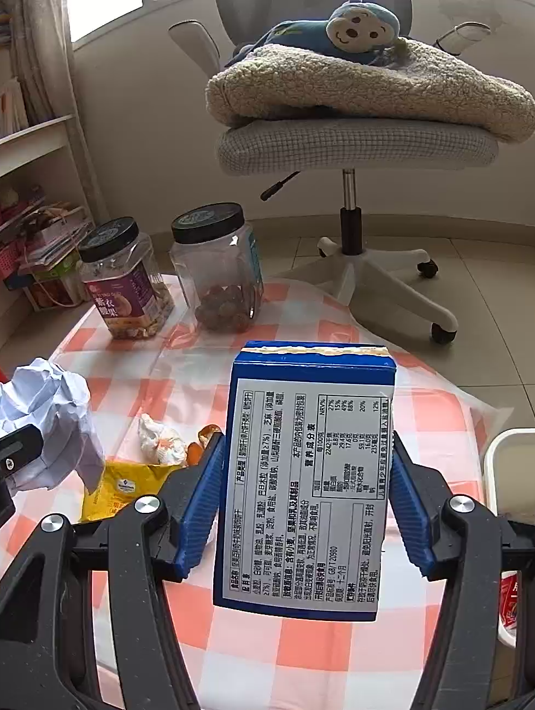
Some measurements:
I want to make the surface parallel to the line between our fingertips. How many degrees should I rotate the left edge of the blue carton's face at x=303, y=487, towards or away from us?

Turn it towards us by 6 deg

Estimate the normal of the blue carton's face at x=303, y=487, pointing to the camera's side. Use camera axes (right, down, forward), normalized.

(-0.20, -0.33, -0.92)

